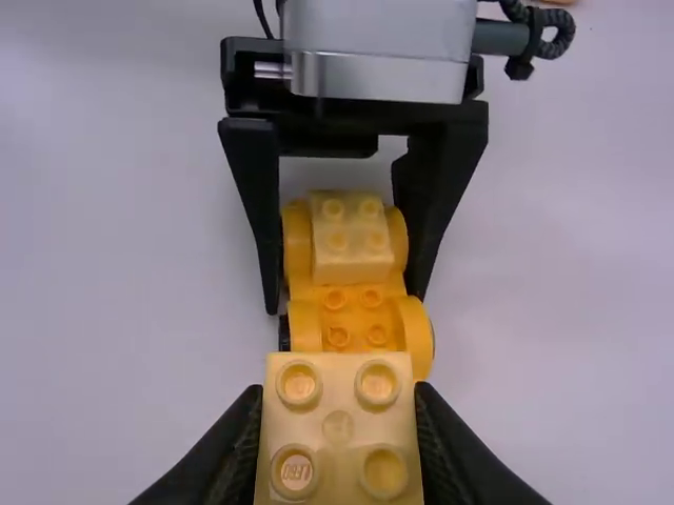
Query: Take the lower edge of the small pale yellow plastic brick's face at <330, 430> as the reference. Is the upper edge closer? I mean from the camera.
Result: No
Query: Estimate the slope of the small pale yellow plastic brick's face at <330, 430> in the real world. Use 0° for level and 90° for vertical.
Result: 6°
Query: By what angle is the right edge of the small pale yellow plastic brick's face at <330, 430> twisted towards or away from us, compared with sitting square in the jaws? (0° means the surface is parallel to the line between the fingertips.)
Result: Away by 4°
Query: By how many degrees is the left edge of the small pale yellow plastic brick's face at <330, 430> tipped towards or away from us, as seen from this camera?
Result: Towards by 2°
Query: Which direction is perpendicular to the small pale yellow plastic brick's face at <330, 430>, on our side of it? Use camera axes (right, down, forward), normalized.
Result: (0.05, -0.55, -0.83)
